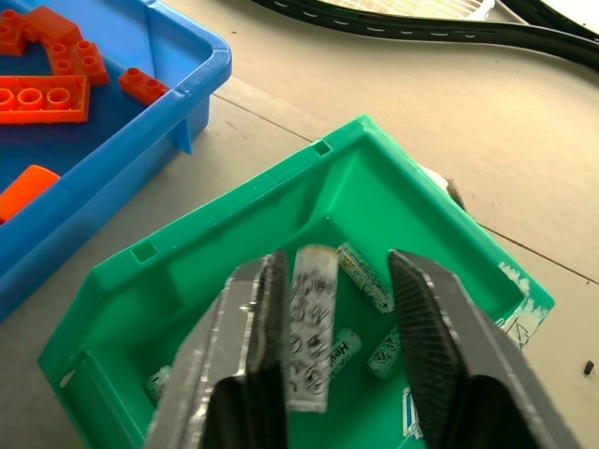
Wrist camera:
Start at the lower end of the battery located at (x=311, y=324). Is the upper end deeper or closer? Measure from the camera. Deeper.
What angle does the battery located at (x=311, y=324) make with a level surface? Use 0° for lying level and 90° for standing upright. 3°.
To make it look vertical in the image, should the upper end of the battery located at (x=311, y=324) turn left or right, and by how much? Turn it 2° left.
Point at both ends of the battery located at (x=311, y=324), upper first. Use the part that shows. (x=314, y=244) and (x=308, y=412)
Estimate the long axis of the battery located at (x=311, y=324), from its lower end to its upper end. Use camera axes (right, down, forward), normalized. [0.05, -0.91, 0.41]
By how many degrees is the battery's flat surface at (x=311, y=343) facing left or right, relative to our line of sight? 9° right.
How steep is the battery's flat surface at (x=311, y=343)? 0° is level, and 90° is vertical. 5°.
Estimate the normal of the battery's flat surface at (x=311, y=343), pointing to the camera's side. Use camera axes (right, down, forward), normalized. [0.12, -0.42, -0.90]
